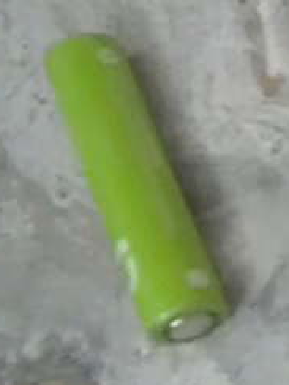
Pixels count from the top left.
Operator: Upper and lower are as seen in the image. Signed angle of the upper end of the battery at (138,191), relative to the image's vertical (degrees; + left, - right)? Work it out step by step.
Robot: Ends: upper (76,35); lower (197,338)
Result: 22
